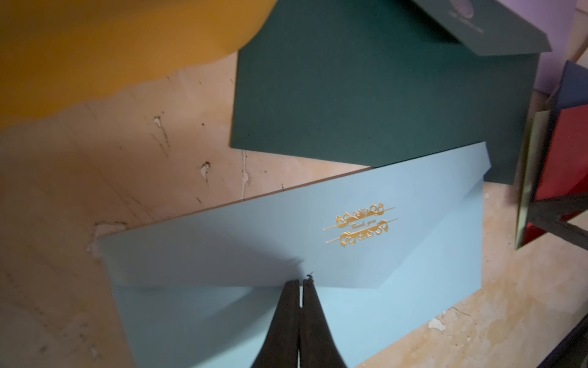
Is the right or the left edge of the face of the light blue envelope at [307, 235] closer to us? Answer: left
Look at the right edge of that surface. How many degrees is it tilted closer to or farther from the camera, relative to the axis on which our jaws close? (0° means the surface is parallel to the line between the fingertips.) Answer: 21 degrees farther
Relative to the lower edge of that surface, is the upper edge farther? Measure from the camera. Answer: nope
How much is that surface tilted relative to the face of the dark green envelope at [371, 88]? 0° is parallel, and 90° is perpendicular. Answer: 1 degree
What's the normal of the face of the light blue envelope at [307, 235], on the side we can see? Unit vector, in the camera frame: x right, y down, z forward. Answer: (0.35, 0.16, -0.92)
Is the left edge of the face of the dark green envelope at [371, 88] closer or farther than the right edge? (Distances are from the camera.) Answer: closer
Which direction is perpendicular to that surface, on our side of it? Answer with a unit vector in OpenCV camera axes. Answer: (0.35, 0.15, -0.92)
